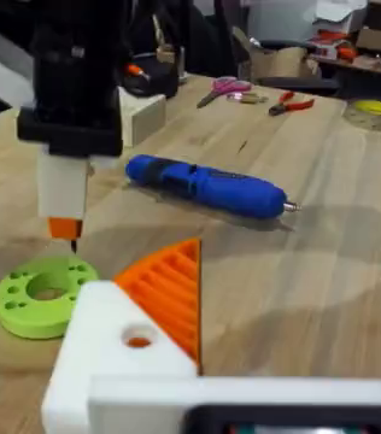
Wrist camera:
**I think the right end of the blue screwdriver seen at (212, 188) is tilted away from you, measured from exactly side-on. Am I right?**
No.

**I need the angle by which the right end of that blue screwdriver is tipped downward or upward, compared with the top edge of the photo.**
Down by 15 deg.

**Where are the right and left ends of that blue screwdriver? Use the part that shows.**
(298, 210) and (126, 165)

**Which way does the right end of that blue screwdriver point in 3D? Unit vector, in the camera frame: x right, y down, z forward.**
x=0.89, y=0.26, z=-0.37

